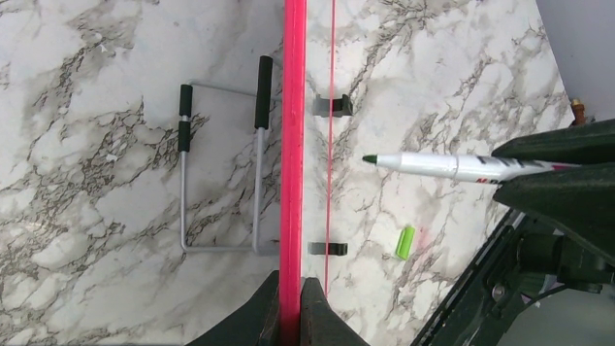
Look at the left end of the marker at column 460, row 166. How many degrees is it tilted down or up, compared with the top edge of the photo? Up by 3°.
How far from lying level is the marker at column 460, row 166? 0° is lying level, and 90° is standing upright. 31°.
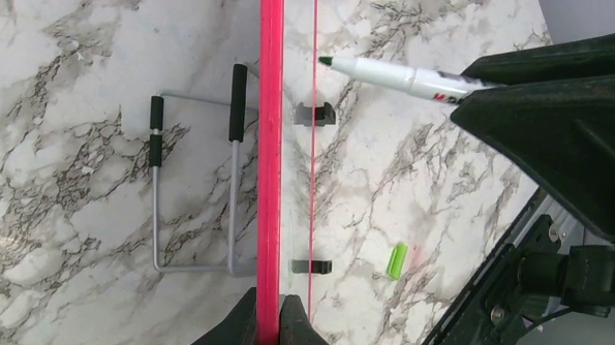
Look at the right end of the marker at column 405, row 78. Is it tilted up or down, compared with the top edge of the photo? Down.
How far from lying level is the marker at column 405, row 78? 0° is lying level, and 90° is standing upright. 36°.
